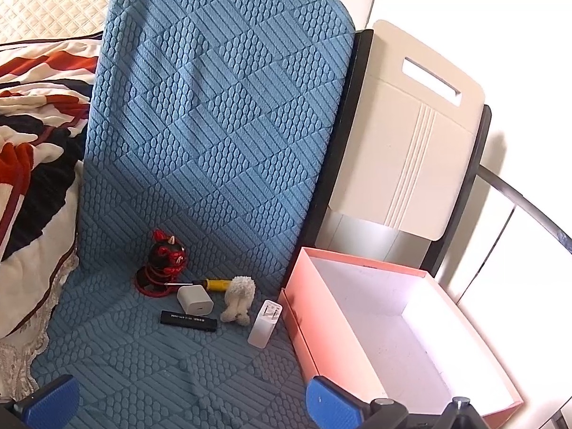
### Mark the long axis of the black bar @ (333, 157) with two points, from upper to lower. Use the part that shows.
(367, 28) and (288, 289)

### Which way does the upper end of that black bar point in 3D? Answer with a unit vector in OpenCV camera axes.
x=0.30, y=-0.92, z=-0.25

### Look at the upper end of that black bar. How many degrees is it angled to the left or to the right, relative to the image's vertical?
17 degrees to the right

